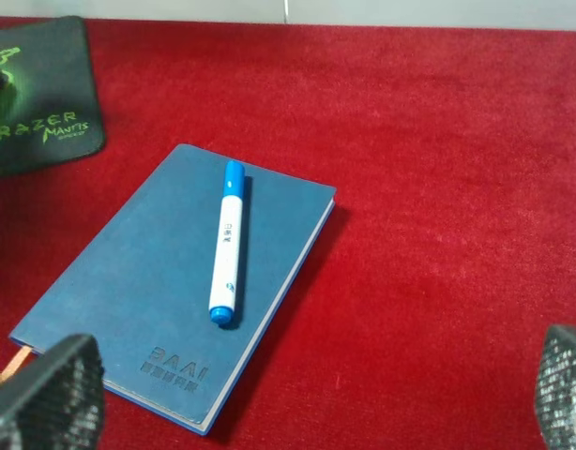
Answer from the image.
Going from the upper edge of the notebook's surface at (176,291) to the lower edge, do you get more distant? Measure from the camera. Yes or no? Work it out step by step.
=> Normal (right, down, forward): x=-0.07, y=-0.64, z=-0.76
Result: no
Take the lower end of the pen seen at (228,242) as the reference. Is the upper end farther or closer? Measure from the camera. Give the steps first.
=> Ends: upper (236,161); lower (219,324)
Axis, lower to upper (right, down, forward): x=0.01, y=-0.76, z=0.65
Result: farther
